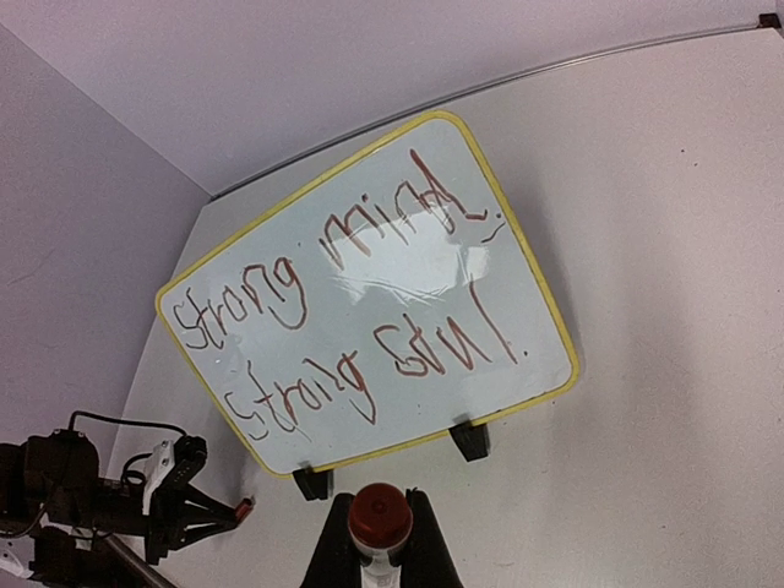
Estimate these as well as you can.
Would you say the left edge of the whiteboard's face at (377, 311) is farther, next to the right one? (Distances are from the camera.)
yes
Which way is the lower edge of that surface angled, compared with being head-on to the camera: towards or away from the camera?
away
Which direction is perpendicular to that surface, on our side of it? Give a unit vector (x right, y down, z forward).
[-0.19, 0.40, -0.90]
